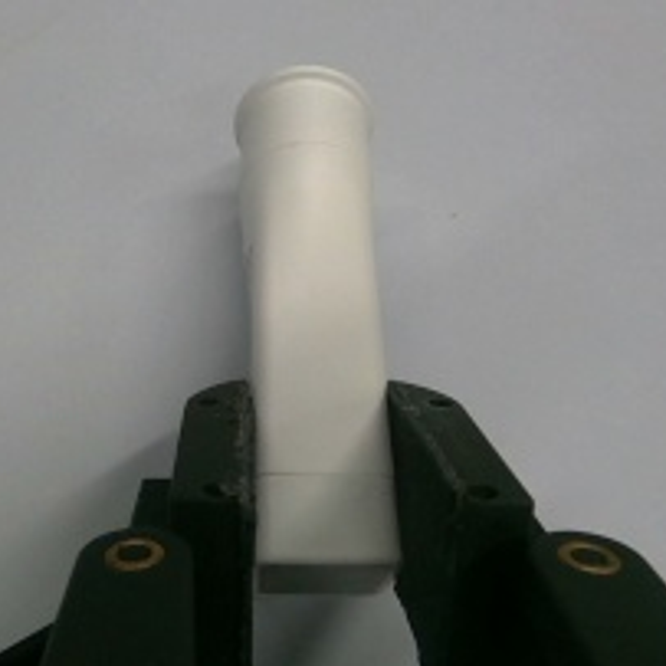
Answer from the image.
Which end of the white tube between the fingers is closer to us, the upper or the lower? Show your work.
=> Ends: upper (x=313, y=66); lower (x=326, y=592)
Axis, lower to upper (right, down, forward): x=-0.03, y=-0.89, z=0.45
Result: Lower
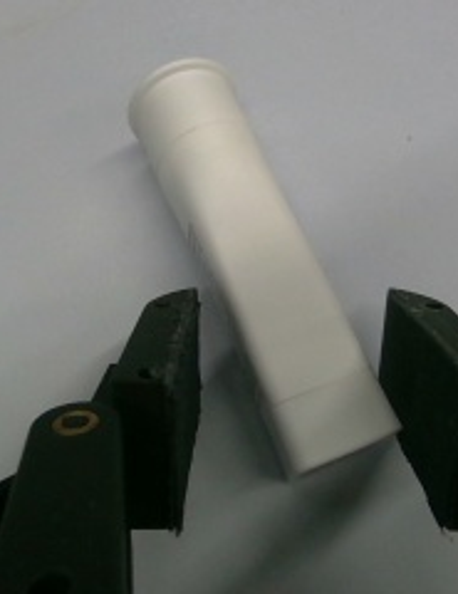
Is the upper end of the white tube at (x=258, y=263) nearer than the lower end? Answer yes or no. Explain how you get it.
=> Ends: upper (x=164, y=67); lower (x=350, y=454)
Axis, lower to upper (right, down, forward): x=-0.38, y=-0.85, z=0.38
Result: No
